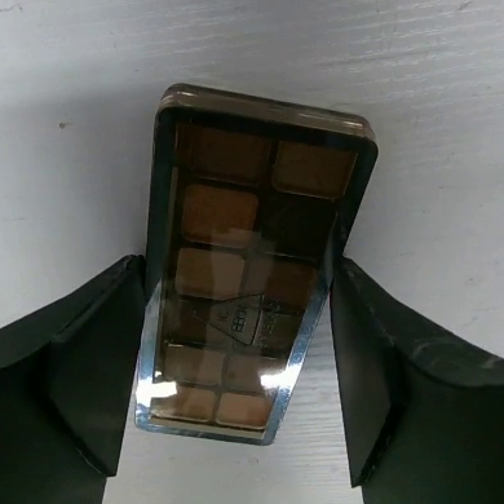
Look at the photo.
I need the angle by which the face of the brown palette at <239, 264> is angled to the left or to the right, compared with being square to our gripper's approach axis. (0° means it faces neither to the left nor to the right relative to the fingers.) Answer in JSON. {"direction": "left", "degrees": 1}
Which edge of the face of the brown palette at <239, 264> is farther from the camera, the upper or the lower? Lower
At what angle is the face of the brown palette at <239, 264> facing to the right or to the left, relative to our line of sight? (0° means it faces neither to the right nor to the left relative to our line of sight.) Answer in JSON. {"direction": "left", "degrees": 4}
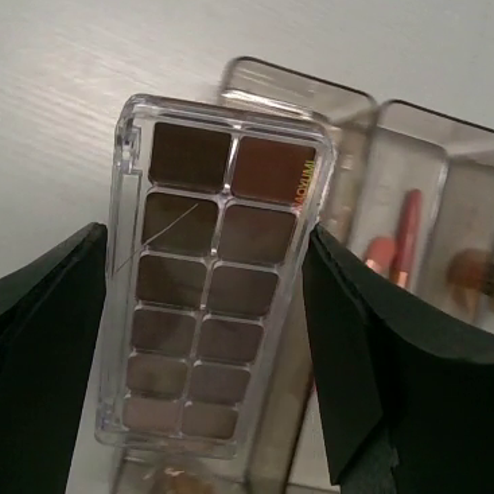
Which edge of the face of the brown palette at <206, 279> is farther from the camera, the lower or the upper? Lower
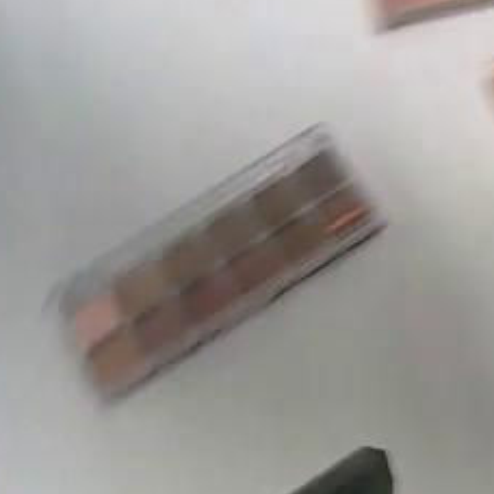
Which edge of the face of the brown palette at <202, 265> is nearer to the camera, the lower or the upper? Lower
